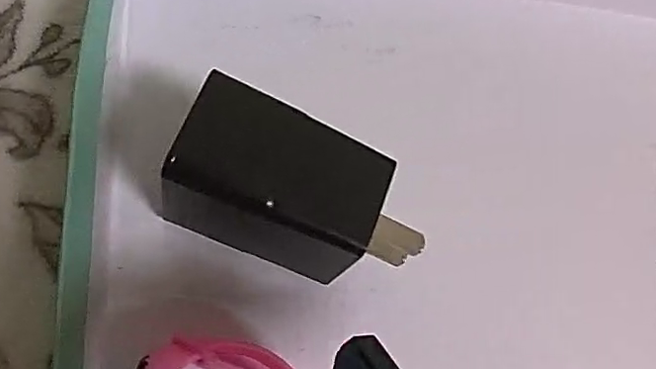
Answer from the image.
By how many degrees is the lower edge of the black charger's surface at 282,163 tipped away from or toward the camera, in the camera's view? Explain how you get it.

Normal (right, down, forward): [0.26, -0.31, -0.91]
Result: toward the camera by 21°

